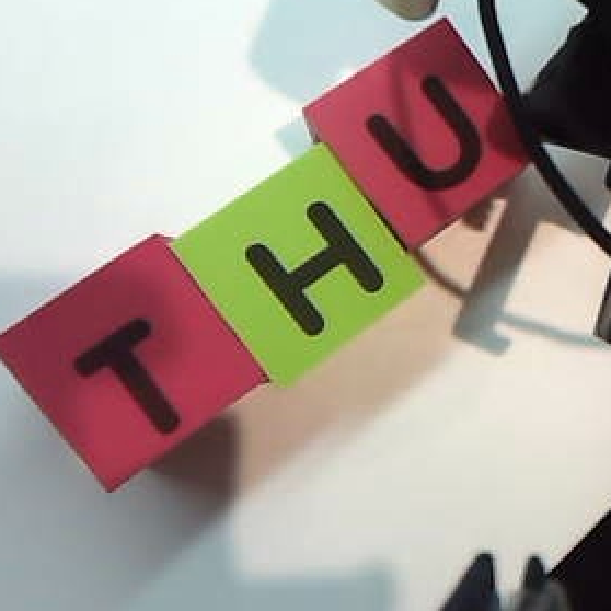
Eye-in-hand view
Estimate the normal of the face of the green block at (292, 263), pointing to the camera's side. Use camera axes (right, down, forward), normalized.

[-0.07, 0.01, -1.00]

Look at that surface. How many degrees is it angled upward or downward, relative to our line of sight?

2° upward

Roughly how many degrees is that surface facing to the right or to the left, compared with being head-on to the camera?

5° to the left

